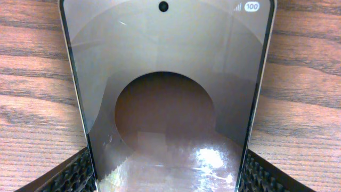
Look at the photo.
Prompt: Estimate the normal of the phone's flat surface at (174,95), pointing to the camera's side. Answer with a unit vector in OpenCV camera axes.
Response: [-0.01, 0.35, -0.93]

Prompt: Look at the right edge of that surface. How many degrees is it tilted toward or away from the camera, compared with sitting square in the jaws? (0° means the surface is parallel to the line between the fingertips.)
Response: 0 deg.

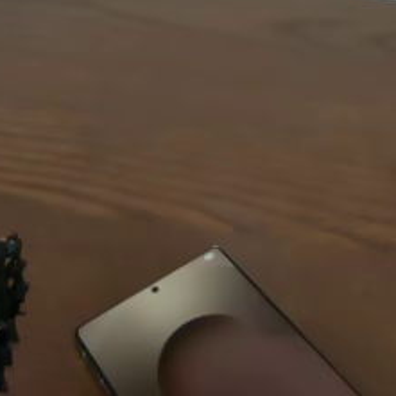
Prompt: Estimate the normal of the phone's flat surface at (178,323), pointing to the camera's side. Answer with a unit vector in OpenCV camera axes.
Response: [0.03, -0.67, -0.74]

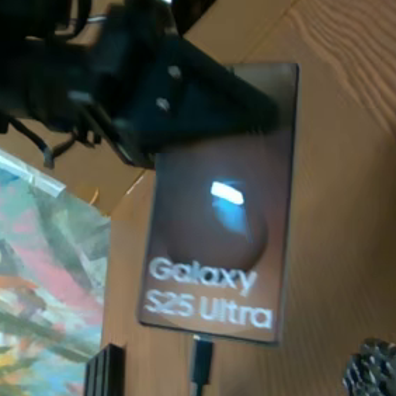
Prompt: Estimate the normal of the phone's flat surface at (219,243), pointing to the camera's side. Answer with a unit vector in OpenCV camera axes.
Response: [-0.16, -0.32, -0.93]

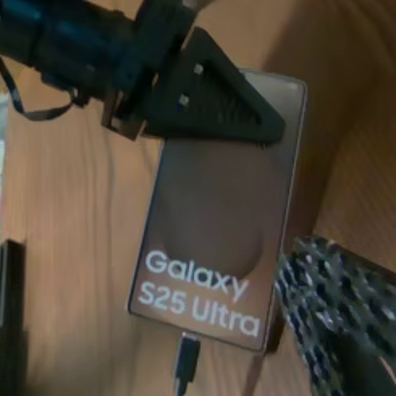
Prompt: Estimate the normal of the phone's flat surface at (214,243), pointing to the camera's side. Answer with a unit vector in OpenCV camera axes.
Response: [0.13, -0.16, -0.98]

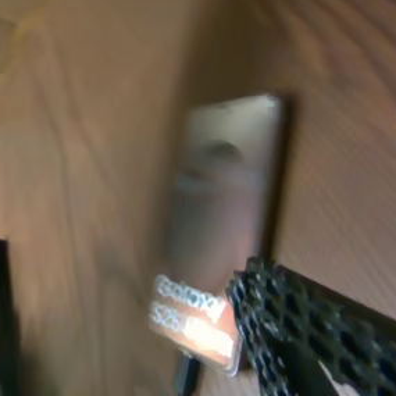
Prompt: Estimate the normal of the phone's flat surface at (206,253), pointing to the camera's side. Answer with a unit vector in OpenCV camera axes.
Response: [-0.75, -0.26, -0.61]

